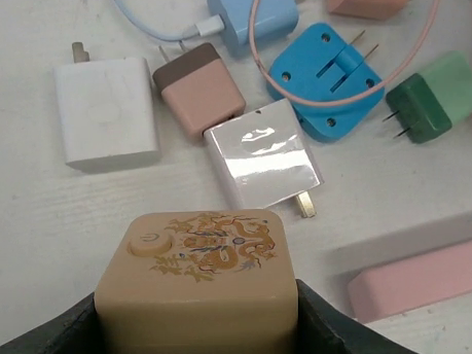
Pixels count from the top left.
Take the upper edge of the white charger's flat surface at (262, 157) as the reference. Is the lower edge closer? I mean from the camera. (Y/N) Y
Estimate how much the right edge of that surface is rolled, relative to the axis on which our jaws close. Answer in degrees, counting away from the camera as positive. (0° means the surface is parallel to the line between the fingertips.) 4
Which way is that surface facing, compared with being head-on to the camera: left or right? Right.
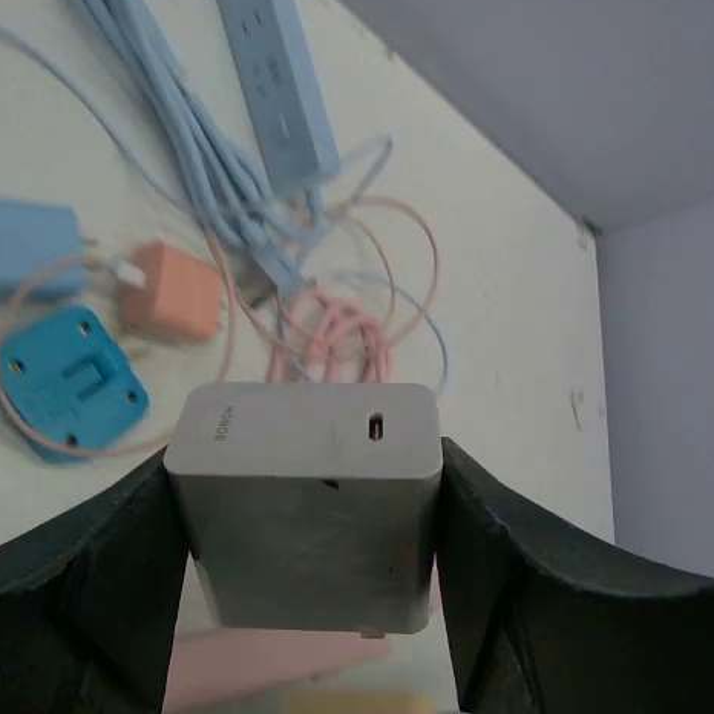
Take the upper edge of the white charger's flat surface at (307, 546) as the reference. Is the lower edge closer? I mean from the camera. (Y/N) N
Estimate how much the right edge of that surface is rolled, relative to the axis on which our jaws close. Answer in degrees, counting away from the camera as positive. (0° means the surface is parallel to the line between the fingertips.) -5
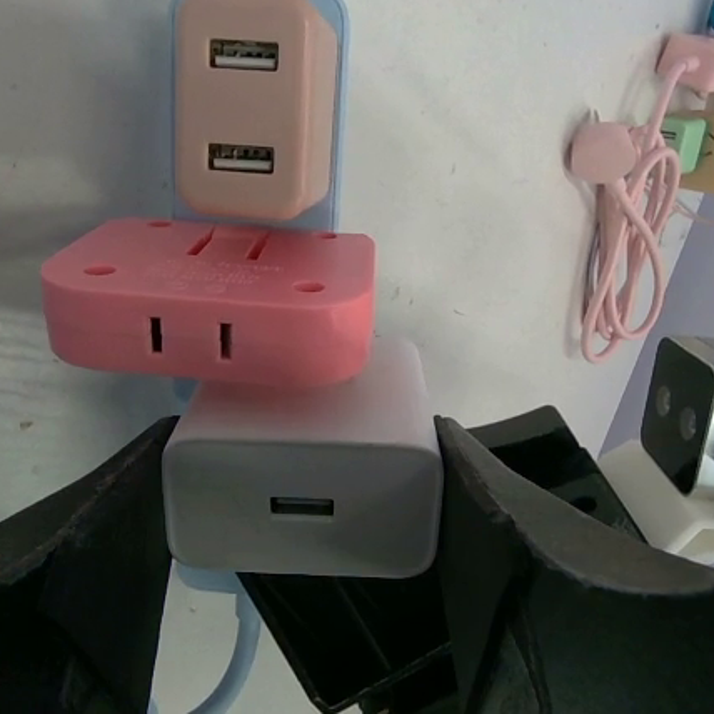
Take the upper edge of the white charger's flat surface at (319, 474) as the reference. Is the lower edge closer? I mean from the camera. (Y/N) N
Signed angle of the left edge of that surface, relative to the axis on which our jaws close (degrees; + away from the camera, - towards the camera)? 3
